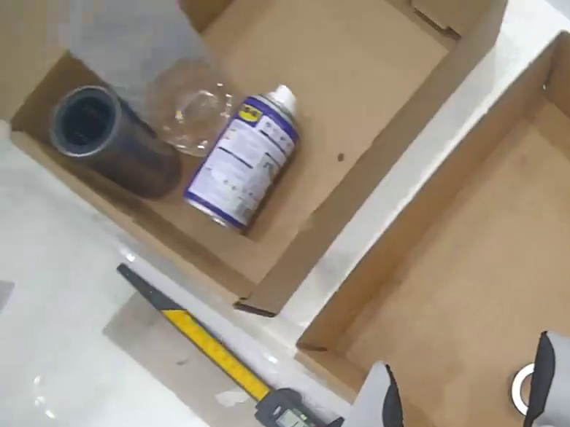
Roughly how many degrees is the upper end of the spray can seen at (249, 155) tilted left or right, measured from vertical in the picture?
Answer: 27 degrees right.
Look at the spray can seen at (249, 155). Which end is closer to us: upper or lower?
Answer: Lower.
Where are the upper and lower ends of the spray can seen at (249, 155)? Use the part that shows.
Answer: (286, 86) and (216, 221)
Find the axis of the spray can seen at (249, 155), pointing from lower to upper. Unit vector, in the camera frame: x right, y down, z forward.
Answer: (0.47, -0.87, 0.13)
